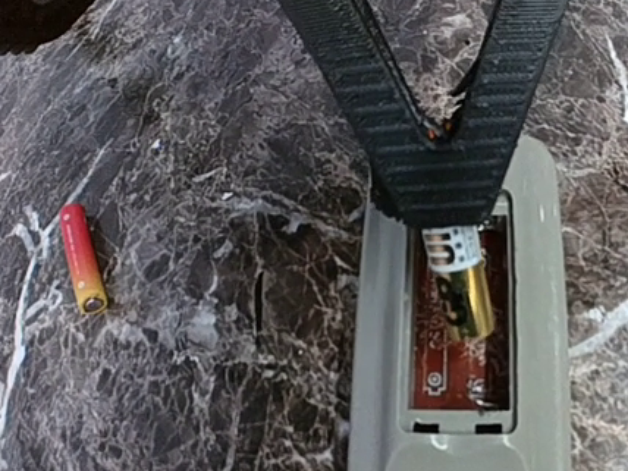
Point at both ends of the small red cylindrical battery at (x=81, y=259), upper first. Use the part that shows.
(x=69, y=204) and (x=96, y=314)

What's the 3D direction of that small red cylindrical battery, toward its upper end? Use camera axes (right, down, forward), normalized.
[-0.45, -0.73, 0.51]

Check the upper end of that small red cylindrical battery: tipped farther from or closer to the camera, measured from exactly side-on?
farther from the camera

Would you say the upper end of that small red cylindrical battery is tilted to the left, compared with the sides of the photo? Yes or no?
yes

